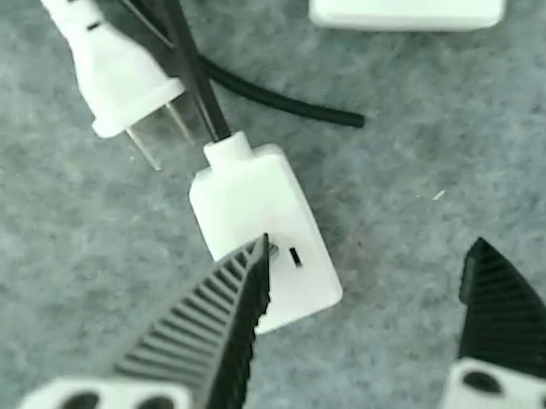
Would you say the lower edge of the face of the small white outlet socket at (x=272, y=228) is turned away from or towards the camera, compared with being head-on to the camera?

away from the camera

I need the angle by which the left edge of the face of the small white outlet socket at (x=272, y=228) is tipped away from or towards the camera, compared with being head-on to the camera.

1 degree towards the camera

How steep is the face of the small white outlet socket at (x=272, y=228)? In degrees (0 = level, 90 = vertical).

3 degrees

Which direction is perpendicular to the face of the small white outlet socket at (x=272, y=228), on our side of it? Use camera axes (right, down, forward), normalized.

(0.01, 0.27, -0.96)

